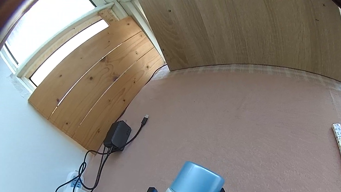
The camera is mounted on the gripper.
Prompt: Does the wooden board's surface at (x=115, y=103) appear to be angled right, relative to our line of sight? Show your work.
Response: Normal (right, down, forward): [0.73, -0.11, -0.68]
Result: yep

